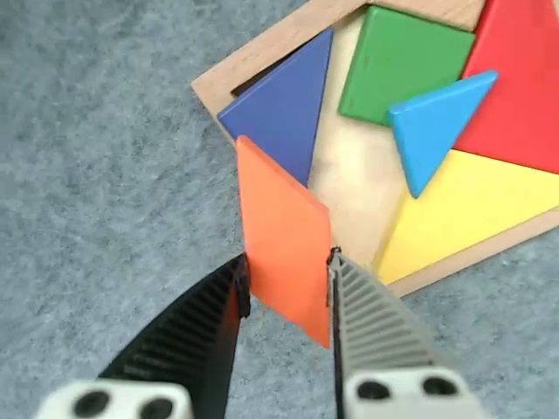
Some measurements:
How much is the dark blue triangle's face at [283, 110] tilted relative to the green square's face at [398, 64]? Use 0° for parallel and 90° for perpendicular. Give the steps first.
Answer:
Normal (right, down, forward): [0.15, 0.37, -0.92]
Other normal: [-0.02, 0.43, -0.90]
Result: 10 deg
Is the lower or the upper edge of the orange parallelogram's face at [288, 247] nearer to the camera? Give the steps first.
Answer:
Normal (right, down, forward): [-0.27, 0.39, -0.88]
Result: Upper
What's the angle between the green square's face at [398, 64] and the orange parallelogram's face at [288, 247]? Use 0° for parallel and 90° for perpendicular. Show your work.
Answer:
Normal (right, down, forward): [-0.02, 0.43, -0.90]
Other normal: [-0.27, 0.39, -0.88]
Result: 15 deg
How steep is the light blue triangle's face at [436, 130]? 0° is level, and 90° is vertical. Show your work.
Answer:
Normal (right, down, forward): [0.00, 0.46, -0.89]
Up: [0.00, 0.44, -0.90]
Result: 1 deg
